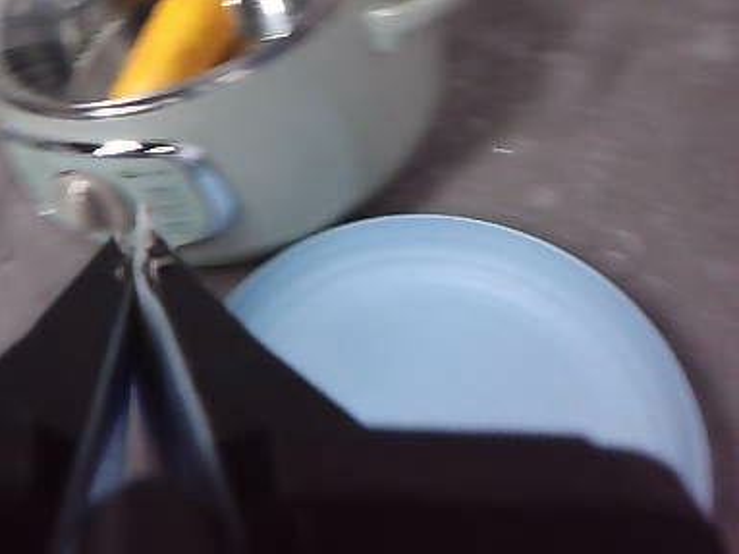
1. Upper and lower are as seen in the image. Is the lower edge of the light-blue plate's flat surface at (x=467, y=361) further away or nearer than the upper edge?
nearer
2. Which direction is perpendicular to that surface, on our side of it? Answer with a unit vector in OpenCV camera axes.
(-0.19, -0.51, -0.84)
